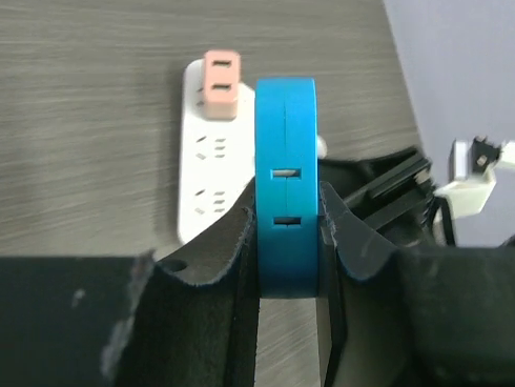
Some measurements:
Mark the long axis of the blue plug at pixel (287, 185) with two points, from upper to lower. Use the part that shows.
(286, 77) and (289, 298)

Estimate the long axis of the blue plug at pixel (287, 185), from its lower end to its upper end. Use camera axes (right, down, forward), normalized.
(-0.02, -0.99, -0.14)

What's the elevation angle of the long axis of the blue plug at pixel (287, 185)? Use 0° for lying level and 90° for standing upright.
14 degrees.

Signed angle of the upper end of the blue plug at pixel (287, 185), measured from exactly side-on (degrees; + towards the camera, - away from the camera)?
8

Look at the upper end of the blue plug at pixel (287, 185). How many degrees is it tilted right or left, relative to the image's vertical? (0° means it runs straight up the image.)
1 degree left.

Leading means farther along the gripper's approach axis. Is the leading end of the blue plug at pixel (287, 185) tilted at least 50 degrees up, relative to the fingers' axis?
No.

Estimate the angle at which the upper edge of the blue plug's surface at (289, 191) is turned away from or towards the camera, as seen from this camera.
8 degrees towards.

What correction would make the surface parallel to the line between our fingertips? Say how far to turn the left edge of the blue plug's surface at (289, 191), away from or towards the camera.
Turn it 4 degrees away from the camera.

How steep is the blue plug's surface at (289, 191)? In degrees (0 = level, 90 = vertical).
37 degrees.

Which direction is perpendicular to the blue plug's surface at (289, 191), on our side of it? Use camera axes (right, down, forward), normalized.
(-0.03, 0.15, -0.99)

